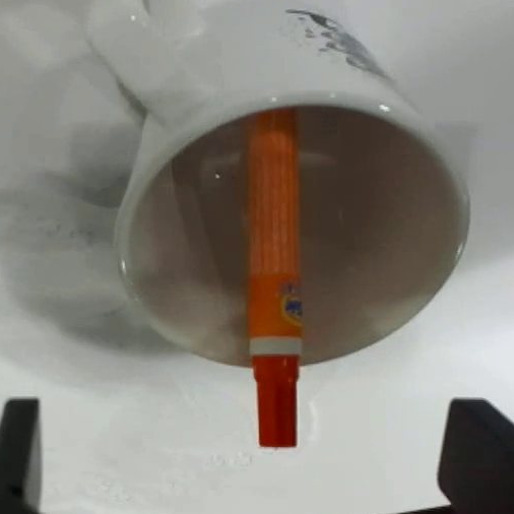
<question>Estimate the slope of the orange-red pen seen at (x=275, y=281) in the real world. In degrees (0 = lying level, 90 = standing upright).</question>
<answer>49 degrees</answer>
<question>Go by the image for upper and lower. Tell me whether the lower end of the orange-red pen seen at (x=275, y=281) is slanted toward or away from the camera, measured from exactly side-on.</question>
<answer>Toward the camera</answer>
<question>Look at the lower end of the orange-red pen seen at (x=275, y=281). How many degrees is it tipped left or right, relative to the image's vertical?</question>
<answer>1 degree right</answer>
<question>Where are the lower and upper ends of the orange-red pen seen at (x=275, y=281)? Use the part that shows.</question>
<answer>(x=279, y=446) and (x=271, y=109)</answer>
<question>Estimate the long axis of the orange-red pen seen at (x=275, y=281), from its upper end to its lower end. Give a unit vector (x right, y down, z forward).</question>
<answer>x=0.03, y=0.98, z=-0.19</answer>
